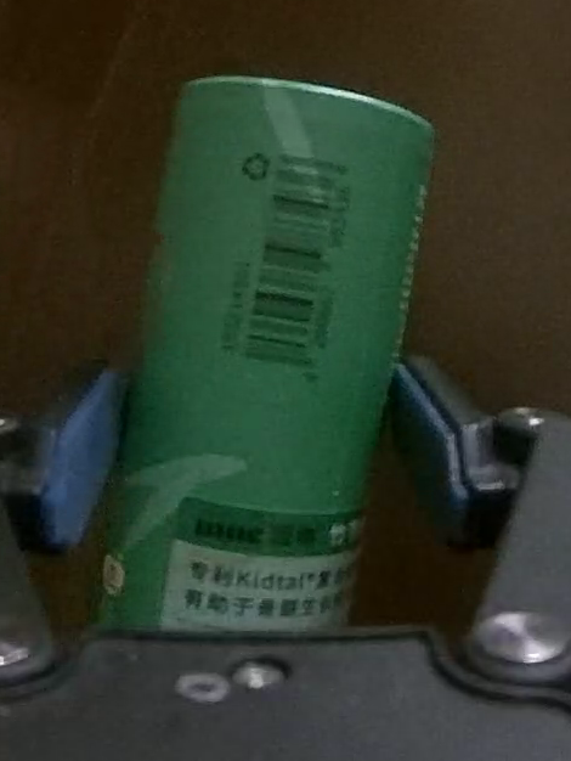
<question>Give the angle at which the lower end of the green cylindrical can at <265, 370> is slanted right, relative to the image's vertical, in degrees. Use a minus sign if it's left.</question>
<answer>-10</answer>
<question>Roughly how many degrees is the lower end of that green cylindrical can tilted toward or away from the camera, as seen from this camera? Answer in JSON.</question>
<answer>{"direction": "away", "degrees": 6}</answer>
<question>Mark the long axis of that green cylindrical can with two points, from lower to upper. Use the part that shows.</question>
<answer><214, 653> and <315, 84></answer>
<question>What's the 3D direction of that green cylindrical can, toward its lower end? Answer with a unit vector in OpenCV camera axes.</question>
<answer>x=-0.17, y=0.98, z=0.10</answer>
